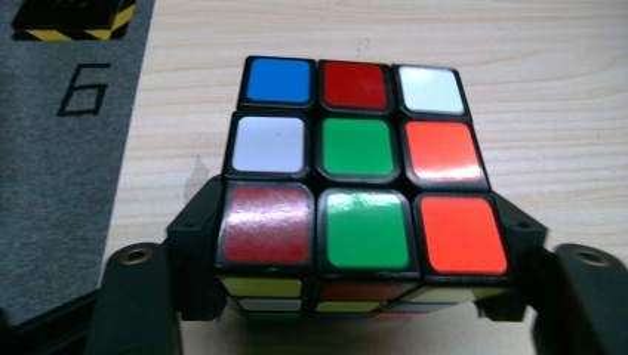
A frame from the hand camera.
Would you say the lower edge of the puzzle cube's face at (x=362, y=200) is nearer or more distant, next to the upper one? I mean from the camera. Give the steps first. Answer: Normal (right, down, forward): [0.05, -0.50, -0.87]
Result: nearer
